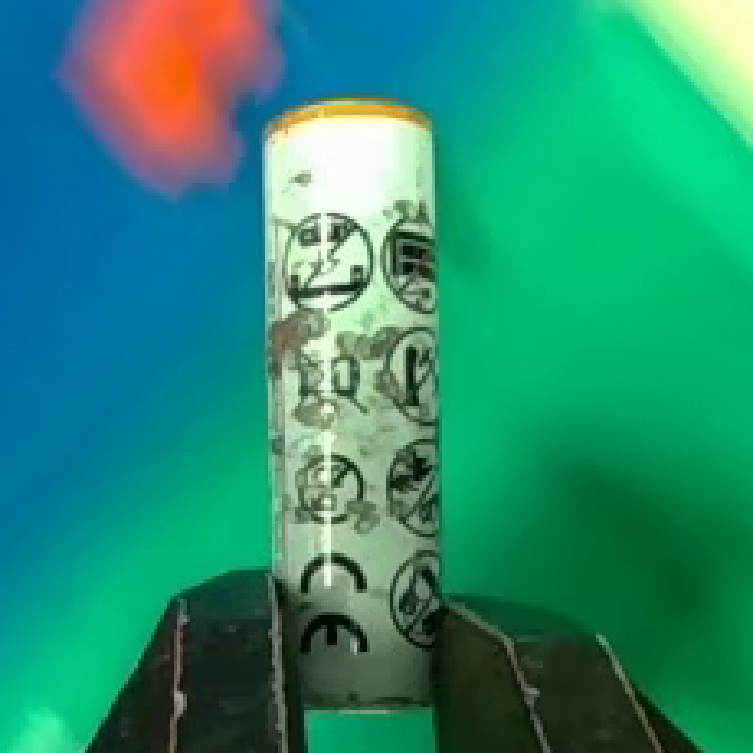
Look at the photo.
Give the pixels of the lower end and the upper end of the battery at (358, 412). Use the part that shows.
(368, 706) and (347, 101)
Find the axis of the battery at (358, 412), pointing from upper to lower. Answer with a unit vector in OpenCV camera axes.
[0.04, 0.98, -0.17]
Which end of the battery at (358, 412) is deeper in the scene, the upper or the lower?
The upper end.
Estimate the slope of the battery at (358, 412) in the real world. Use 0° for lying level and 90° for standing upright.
2 degrees.
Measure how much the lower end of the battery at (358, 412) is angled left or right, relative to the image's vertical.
2 degrees right.
